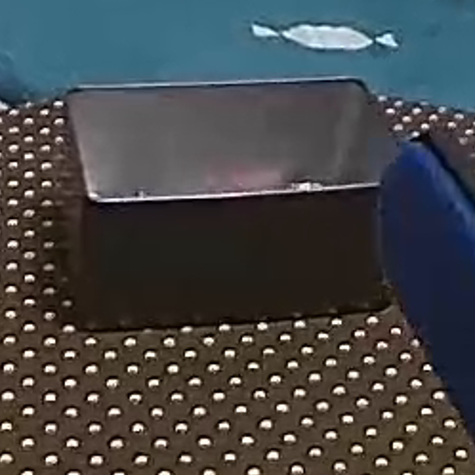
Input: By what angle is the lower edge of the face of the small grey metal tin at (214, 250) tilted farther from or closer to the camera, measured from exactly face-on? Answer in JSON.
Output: {"direction": "farther", "degrees": 37}
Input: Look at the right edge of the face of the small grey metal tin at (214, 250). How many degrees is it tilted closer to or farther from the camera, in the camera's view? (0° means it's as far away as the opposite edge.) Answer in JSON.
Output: {"direction": "farther", "degrees": 15}
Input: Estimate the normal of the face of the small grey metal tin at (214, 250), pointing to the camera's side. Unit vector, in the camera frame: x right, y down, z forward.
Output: (0.22, 0.58, -0.79)
